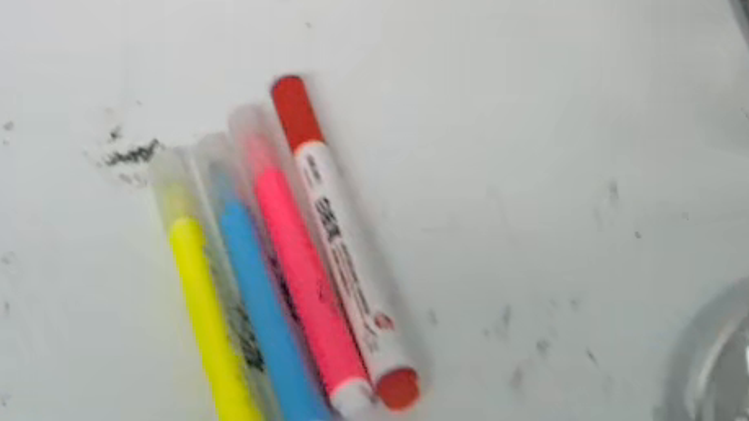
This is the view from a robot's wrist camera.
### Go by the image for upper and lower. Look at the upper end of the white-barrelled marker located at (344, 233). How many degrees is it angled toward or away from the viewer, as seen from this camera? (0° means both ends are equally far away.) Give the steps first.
Ends: upper (283, 74); lower (412, 407)
Axis, lower to upper (right, down, forward): (-0.33, -0.74, 0.59)
Result: 36 deg away from the viewer

